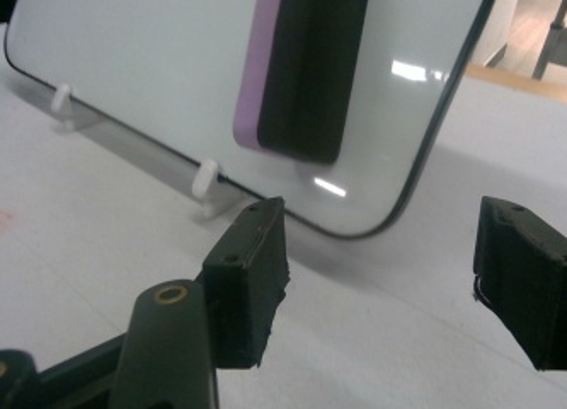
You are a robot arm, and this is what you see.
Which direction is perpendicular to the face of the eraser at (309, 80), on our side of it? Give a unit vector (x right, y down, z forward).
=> x=0.63, y=0.19, z=-0.75
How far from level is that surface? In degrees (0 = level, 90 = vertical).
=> 72°
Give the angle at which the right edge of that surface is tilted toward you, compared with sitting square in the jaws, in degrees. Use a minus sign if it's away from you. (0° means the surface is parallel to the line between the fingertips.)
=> -49
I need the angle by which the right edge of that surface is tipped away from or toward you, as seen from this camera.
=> away by 43°
